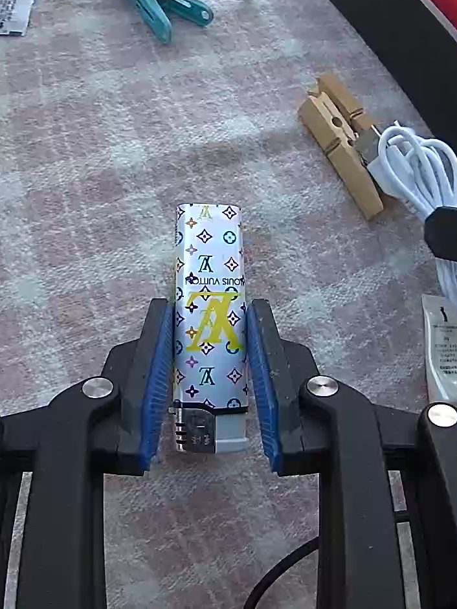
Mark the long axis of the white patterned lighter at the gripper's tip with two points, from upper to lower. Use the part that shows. (x=211, y=203) and (x=208, y=452)
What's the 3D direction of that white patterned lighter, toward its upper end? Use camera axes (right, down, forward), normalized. [-0.01, -0.96, 0.26]
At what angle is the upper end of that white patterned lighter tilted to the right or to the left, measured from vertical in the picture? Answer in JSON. {"direction": "right", "degrees": 1}
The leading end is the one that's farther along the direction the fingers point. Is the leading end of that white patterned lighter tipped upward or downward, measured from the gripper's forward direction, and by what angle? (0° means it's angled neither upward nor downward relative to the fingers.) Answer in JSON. {"direction": "up", "degrees": 45}
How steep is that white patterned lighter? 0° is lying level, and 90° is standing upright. 6°.
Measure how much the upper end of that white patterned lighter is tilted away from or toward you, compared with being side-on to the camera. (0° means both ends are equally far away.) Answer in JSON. {"direction": "away", "degrees": 13}
